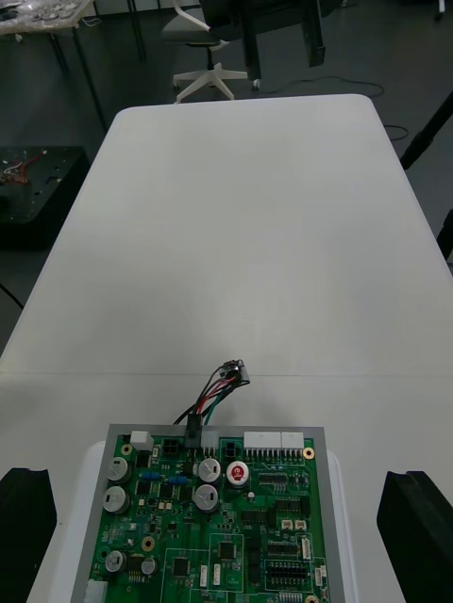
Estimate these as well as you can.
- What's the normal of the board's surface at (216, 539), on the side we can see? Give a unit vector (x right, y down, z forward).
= (-0.08, -0.58, -0.81)
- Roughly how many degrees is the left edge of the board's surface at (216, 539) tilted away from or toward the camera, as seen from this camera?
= away from the camera by 6°
